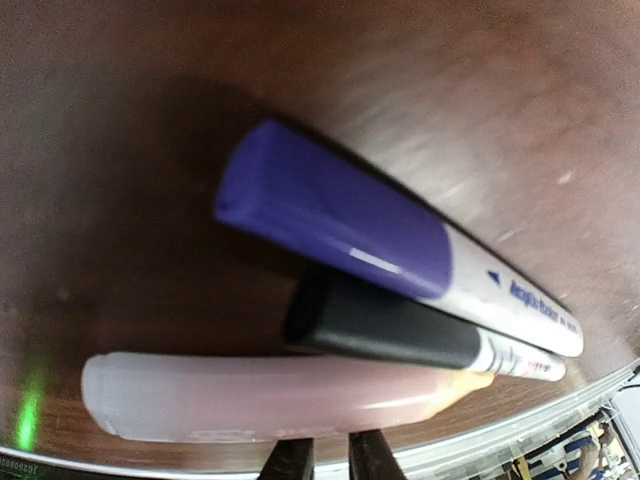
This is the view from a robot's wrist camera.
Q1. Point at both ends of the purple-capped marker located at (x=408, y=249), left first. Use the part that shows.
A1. (x=230, y=157) and (x=582, y=349)

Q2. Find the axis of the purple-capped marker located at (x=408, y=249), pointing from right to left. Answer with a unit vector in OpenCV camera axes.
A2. x=-0.81, y=-0.37, z=-0.45

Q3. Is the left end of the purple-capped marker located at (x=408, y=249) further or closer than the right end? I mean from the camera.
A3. closer

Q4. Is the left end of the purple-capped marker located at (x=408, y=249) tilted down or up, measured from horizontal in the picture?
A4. up

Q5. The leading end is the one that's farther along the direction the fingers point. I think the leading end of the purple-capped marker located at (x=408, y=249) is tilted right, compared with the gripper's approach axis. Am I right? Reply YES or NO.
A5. YES

